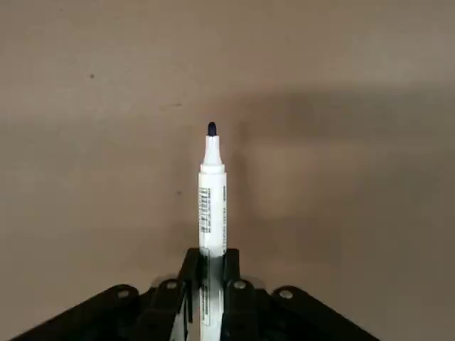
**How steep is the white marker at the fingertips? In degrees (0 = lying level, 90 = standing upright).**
9°

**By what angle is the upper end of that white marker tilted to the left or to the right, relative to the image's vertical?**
0°

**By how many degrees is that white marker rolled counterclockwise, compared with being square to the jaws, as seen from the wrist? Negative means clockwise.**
-1

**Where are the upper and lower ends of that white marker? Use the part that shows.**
(213, 122) and (212, 340)

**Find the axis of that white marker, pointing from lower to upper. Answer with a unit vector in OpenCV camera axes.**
x=0.01, y=-1.00, z=-0.06

